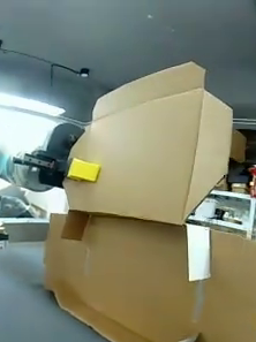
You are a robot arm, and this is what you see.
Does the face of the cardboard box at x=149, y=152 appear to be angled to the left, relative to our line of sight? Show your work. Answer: Normal (right, down, forward): x=-0.73, y=-0.31, z=-0.61
Result: Yes
